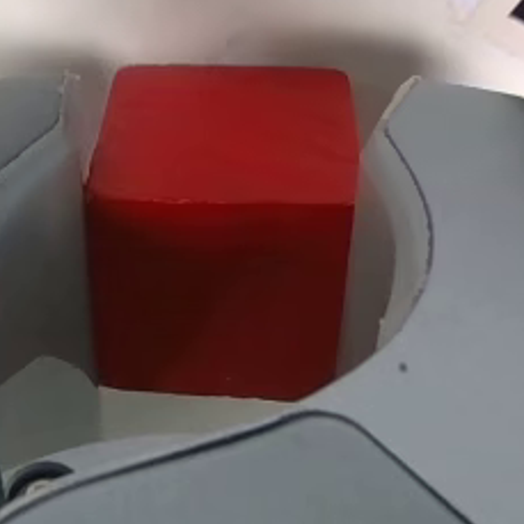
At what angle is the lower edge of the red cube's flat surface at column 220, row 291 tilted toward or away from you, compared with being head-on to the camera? away by 35 degrees
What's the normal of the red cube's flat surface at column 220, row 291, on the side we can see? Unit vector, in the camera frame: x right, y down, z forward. x=0.01, y=0.55, z=-0.84
